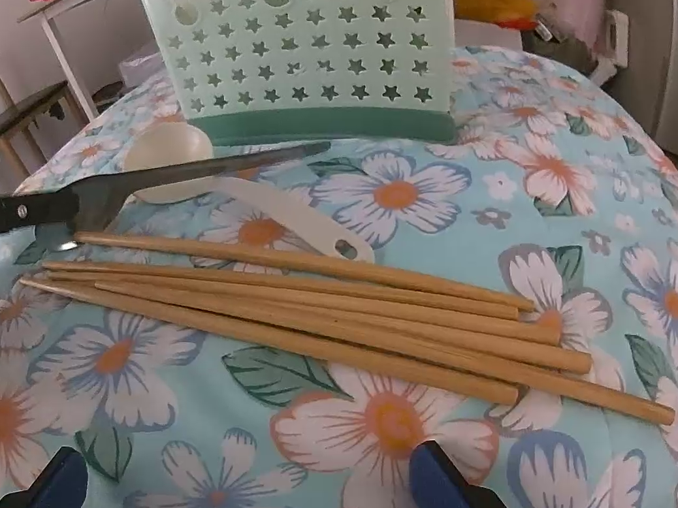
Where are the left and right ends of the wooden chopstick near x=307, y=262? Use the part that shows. x=74, y=238 and x=534, y=307
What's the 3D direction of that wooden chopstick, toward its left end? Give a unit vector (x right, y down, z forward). x=-0.95, y=-0.13, z=0.28
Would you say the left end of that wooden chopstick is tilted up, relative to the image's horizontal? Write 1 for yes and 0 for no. 1
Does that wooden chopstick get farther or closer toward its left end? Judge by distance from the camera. farther
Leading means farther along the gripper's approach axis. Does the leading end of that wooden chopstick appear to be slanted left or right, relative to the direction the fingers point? left
